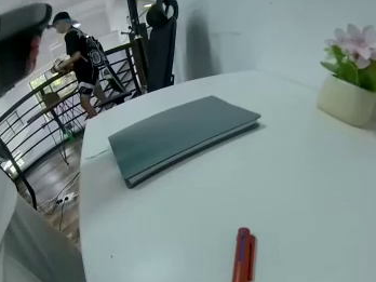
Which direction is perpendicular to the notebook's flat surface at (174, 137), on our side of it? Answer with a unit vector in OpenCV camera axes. [-0.19, -0.84, -0.51]
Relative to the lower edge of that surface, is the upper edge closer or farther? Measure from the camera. farther
